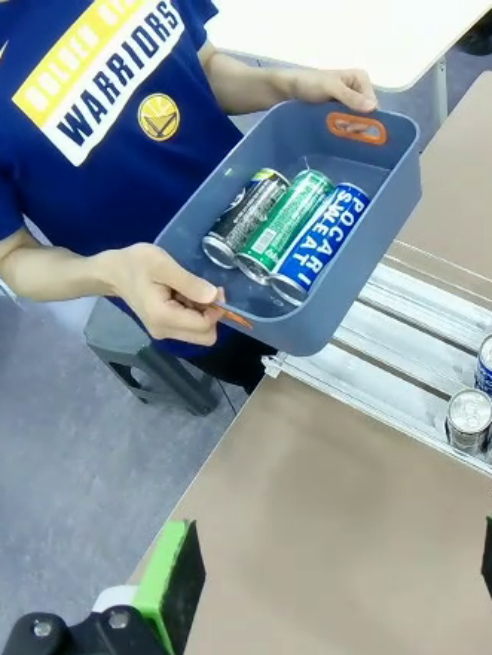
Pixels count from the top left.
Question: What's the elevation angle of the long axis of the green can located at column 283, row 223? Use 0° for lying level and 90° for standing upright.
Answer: 2°

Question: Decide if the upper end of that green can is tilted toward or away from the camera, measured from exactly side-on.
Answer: away

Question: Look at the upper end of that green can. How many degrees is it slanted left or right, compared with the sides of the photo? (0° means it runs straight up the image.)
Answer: 38° right

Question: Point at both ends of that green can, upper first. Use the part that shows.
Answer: column 322, row 174 and column 245, row 274

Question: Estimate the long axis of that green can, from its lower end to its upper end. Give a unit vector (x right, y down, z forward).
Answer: [0.57, -0.81, 0.15]

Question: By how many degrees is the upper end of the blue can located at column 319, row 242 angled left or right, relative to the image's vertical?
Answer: 35° right

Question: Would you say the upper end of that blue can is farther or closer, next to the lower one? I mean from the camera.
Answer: farther

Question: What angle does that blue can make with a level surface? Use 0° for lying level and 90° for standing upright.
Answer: 1°

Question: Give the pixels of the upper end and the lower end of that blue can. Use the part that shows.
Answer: column 358, row 187 and column 280, row 297

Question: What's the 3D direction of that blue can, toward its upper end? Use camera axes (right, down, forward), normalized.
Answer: [0.55, -0.81, 0.20]

